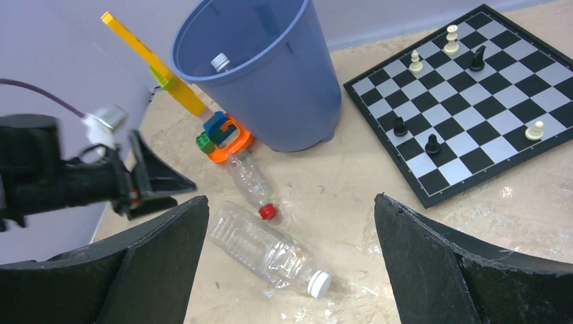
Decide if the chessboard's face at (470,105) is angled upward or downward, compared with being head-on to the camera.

up

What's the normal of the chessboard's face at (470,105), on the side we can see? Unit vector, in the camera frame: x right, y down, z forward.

(-0.41, -0.45, -0.79)

